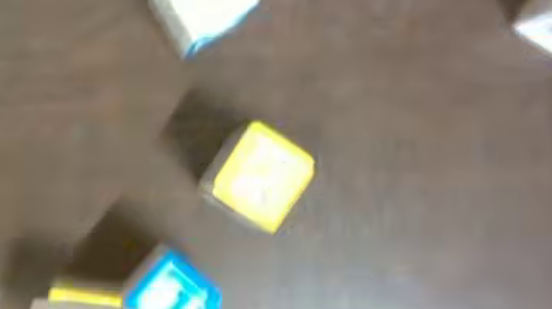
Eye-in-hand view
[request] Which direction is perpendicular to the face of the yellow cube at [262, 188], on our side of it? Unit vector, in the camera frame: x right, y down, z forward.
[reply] x=0.31, y=-0.06, z=-0.95
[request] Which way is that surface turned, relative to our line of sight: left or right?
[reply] Right.
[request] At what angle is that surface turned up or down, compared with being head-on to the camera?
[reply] 0 degrees.
